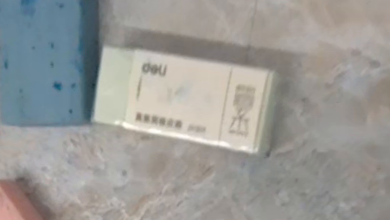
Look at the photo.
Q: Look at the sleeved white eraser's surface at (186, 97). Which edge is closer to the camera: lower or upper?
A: lower
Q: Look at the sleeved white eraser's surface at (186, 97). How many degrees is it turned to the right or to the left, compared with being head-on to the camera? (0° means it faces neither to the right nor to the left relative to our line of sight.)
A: 20° left
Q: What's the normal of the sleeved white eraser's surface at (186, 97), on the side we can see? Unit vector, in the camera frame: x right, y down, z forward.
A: (-0.33, -0.12, -0.94)
